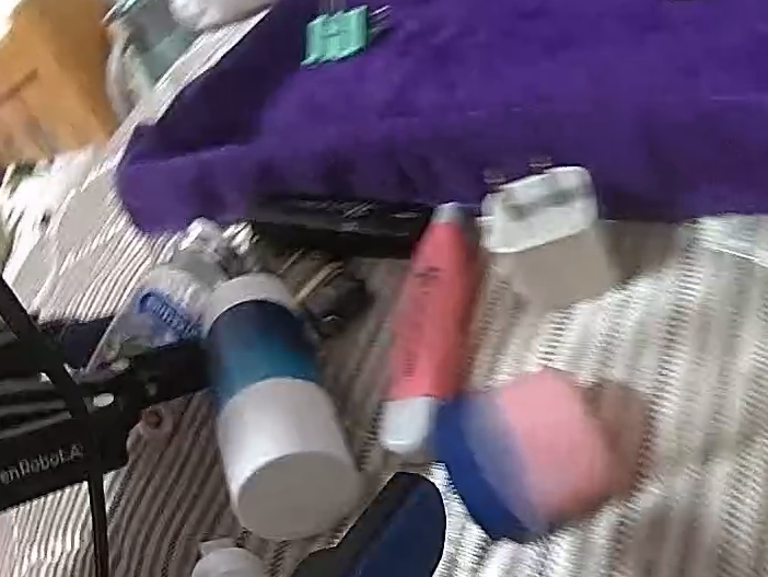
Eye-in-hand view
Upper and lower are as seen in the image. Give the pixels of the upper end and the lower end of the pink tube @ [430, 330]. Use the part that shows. [456, 204] and [410, 456]
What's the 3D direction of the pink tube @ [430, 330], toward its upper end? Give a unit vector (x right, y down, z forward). x=0.21, y=-0.75, z=0.62
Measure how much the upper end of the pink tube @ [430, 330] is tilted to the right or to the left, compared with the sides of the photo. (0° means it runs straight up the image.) 10° to the right.
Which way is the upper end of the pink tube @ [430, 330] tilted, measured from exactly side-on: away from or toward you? Away from me.
